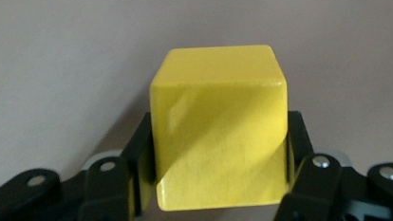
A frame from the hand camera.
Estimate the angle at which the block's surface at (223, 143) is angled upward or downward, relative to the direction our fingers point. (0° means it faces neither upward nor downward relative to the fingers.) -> up by 4 degrees
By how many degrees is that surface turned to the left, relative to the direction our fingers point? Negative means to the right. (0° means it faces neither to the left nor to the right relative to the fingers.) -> 0
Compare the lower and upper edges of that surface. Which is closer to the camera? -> upper
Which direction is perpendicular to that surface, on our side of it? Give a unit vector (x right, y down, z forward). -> (-0.12, 0.35, -0.93)
